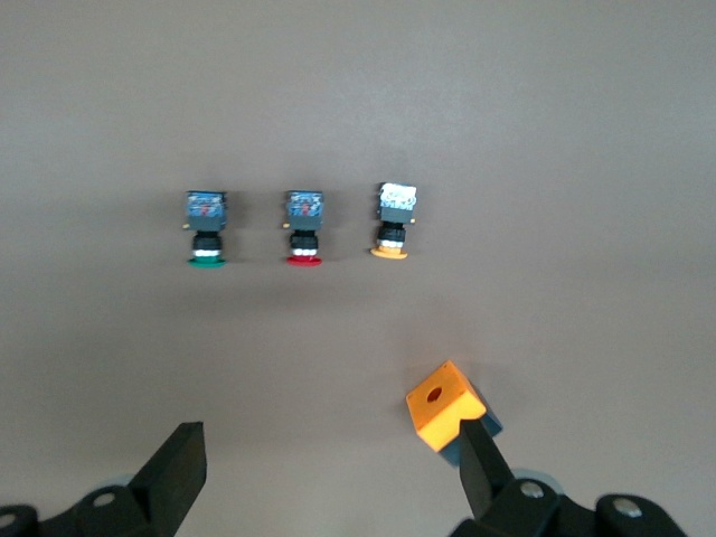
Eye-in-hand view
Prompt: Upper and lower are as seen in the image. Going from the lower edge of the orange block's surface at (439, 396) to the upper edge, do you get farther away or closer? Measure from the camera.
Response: farther away

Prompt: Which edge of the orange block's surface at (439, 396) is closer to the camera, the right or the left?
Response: the right edge

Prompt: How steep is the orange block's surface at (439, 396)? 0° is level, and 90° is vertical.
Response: 90°

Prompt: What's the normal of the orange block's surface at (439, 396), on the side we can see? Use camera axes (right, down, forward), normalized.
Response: (-0.67, -0.70, -0.22)

